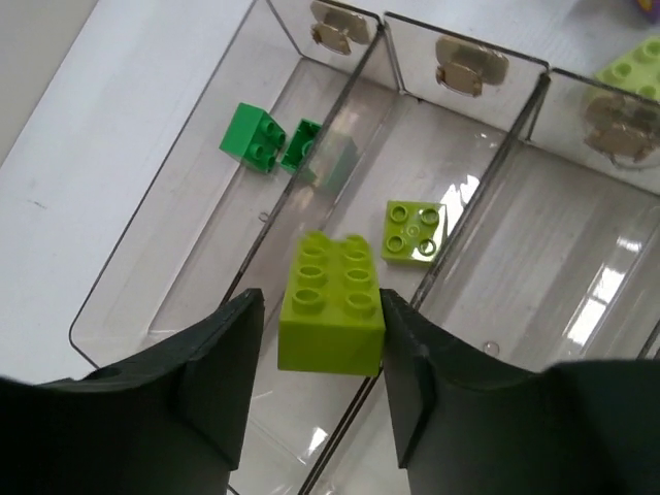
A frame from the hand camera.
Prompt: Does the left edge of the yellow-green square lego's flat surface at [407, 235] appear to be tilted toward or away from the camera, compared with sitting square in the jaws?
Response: away

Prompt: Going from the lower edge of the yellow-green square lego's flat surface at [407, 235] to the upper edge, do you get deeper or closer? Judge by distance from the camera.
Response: deeper

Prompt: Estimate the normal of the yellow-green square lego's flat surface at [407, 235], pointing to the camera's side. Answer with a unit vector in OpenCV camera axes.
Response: (-0.30, -0.18, -0.94)

